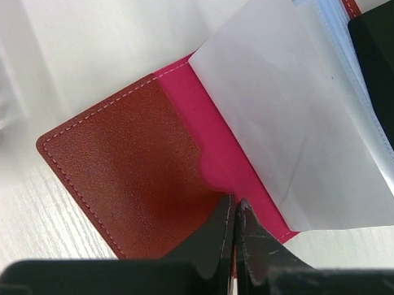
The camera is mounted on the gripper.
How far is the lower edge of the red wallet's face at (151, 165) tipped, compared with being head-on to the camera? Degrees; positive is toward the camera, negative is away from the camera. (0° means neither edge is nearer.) -7
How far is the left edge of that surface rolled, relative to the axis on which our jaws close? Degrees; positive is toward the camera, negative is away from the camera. 8
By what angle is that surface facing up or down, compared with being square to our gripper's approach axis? 42° up
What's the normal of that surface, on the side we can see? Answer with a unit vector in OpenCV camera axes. (0.01, 0.07, -1.00)
